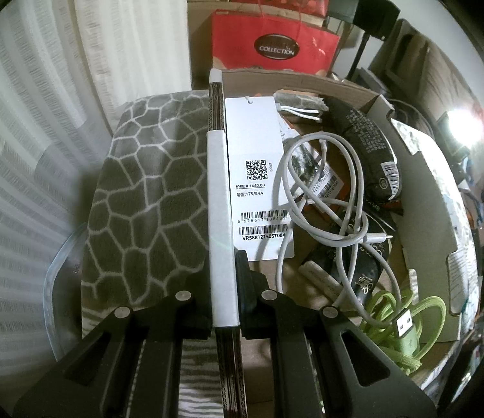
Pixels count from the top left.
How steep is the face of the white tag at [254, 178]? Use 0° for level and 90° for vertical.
18 degrees
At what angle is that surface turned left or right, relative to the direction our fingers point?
Left by 9 degrees
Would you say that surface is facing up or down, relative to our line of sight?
Up
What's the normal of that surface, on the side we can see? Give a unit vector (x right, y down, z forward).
(-0.04, -0.12, -0.99)
